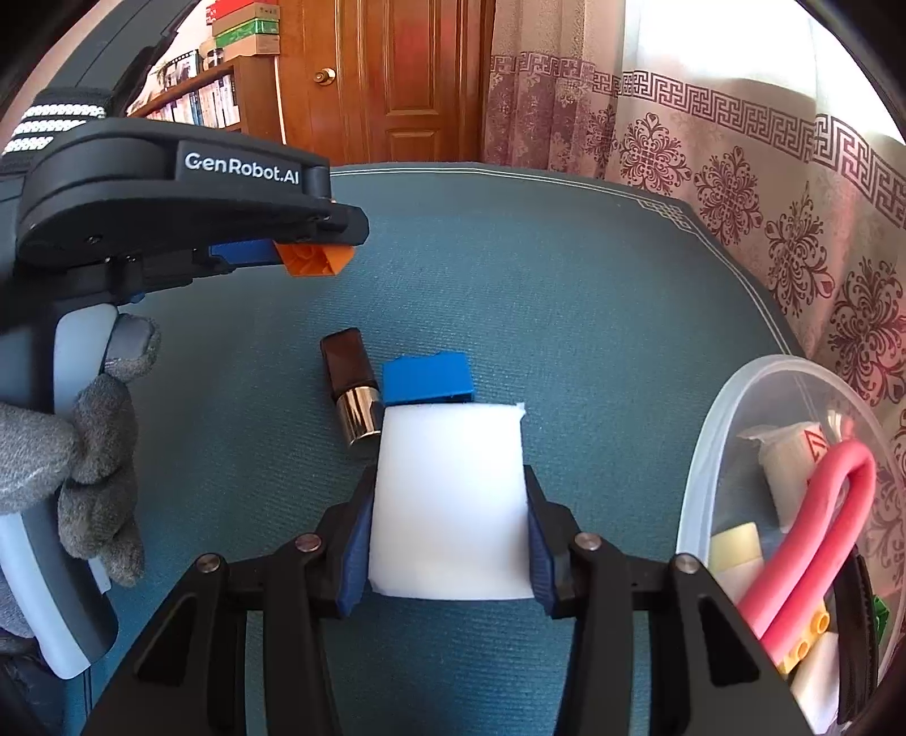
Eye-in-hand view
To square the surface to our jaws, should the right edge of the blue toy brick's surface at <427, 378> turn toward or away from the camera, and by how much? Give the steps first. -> Normal (right, down, forward): x=-0.01, y=-0.60, z=-0.80
Line between the fingertips: x=1.00, y=0.00, z=0.02
Result: Turn it 1° away from the camera.
